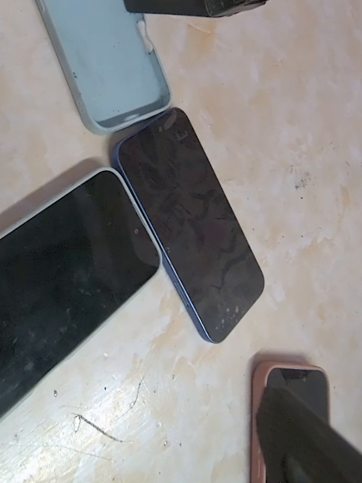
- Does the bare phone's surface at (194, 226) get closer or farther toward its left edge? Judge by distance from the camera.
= Closer
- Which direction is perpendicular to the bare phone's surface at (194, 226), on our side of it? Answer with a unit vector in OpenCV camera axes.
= [0.67, -0.03, -0.74]
